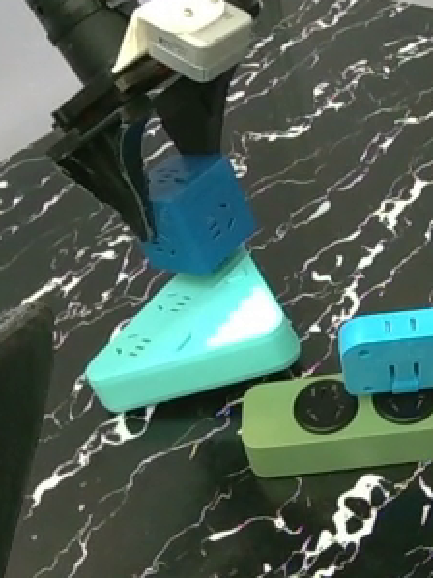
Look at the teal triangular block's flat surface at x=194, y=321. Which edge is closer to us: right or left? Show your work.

Normal (right, down, forward): x=-0.38, y=-0.74, z=-0.55
Result: Right

